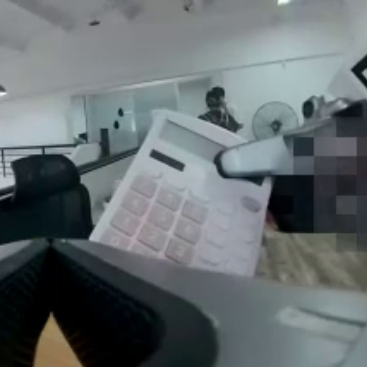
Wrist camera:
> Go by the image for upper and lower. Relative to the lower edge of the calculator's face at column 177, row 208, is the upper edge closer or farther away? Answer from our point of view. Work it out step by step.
Normal (right, down, forward): (0.29, -0.48, -0.83)
Result: farther away
